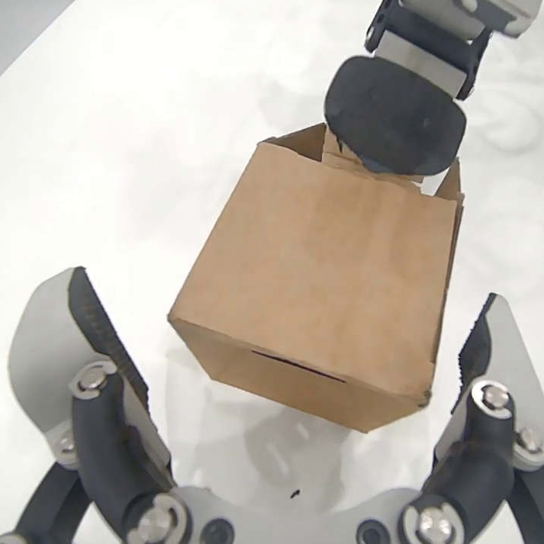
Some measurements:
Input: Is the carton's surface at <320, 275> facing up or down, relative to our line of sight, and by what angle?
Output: Up by 27 degrees.
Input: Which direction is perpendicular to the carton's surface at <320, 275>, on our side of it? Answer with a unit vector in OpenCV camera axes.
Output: [0.00, -0.45, -0.89]
